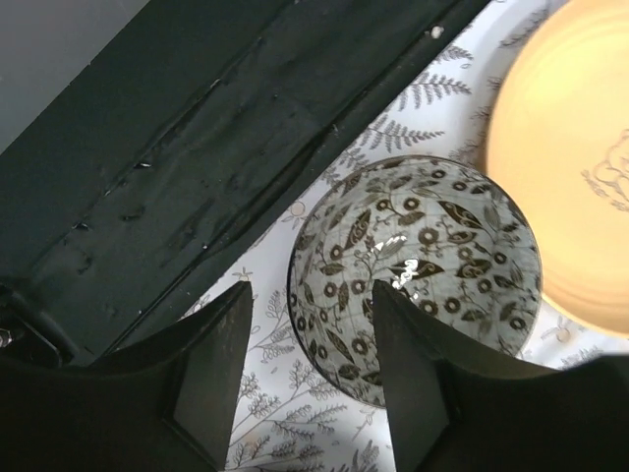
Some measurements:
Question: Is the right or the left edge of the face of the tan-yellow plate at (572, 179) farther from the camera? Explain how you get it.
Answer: Normal (right, down, forward): [0.08, 0.07, -0.99]
Result: right

